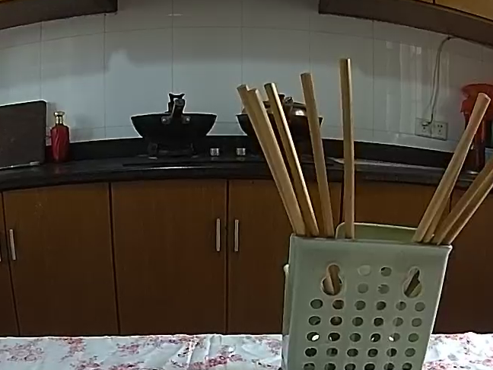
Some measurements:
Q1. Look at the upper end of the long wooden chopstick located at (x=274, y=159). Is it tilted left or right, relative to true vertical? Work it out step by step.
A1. Ends: upper (x=245, y=84); lower (x=301, y=236)
Axis, lower to upper (right, down, forward): x=-0.34, y=-0.84, z=-0.42
Up: x=0.02, y=-1.00, z=-0.10
Result: Left.

